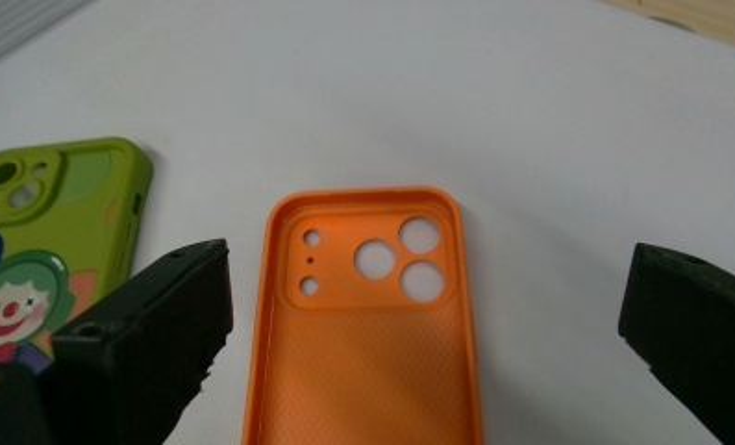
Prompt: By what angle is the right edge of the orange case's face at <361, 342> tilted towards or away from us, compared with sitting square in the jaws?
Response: 6 degrees towards us

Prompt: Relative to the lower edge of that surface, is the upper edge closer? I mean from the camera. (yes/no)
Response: no

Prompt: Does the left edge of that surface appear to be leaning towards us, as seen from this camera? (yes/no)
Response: no

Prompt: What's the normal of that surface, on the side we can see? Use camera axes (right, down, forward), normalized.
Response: (-0.13, -0.45, -0.88)

